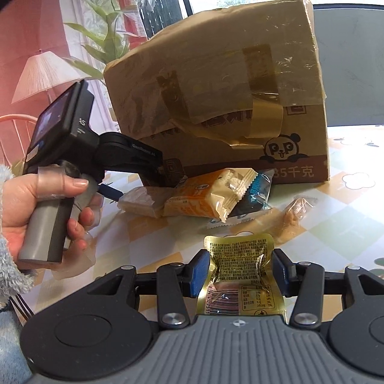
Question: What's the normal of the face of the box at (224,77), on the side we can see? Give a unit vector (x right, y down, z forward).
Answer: (-0.43, 0.56, -0.70)

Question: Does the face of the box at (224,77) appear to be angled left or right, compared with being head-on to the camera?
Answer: Left

